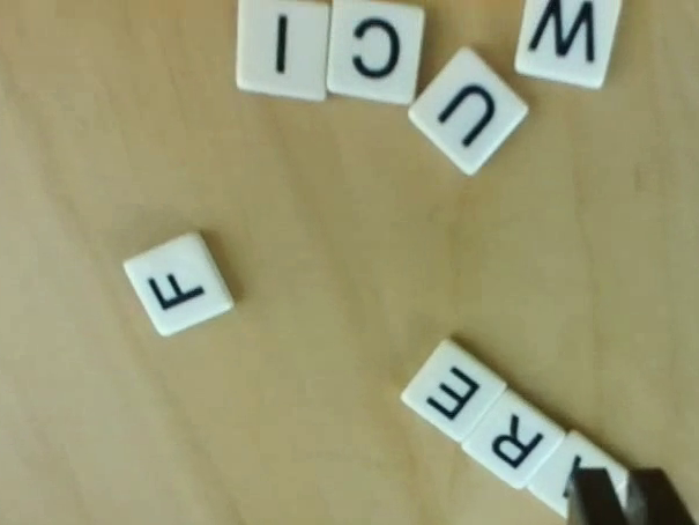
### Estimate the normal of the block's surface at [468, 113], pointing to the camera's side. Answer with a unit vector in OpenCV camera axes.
x=-0.17, y=0.14, z=-0.98

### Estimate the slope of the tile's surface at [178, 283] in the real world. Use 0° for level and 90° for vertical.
2 degrees

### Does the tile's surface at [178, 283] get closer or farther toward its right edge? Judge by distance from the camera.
Closer

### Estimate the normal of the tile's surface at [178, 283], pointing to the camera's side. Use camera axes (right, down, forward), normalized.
x=-0.15, y=0.15, z=-0.98

